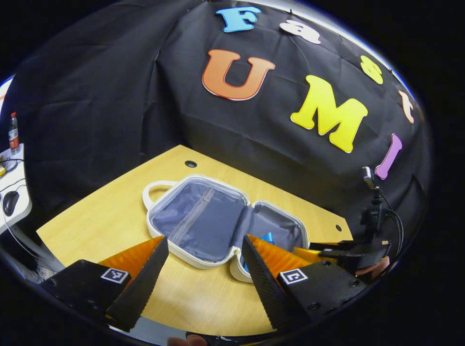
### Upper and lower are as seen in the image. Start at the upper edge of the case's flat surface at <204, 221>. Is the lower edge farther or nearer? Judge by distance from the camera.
nearer

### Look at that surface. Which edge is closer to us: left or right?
the left edge

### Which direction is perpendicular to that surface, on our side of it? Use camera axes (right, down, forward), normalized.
[0.43, -0.75, -0.50]

